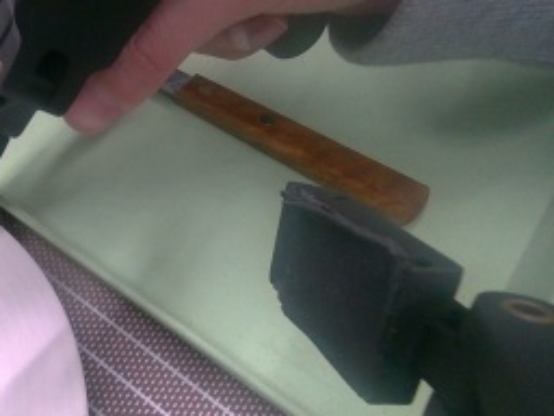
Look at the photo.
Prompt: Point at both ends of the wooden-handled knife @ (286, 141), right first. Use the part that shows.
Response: (421, 211) and (166, 79)

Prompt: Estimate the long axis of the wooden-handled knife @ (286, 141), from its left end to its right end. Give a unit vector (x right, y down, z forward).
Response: [0.84, 0.53, -0.11]

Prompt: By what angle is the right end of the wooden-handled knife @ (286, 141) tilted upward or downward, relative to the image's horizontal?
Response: 27 deg down

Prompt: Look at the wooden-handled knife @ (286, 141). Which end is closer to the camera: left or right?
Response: right

